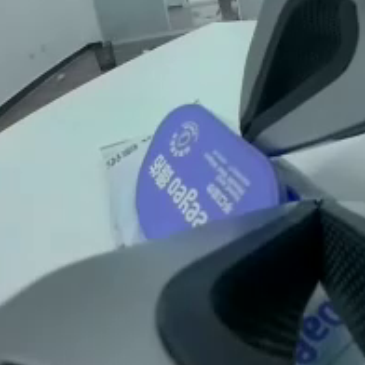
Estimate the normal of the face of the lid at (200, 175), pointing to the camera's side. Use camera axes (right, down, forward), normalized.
x=-0.74, y=-0.19, z=-0.65
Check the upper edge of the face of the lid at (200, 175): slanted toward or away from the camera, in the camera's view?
Away from the camera.
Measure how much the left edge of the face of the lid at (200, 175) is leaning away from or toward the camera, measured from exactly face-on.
Away from the camera by 45 degrees.
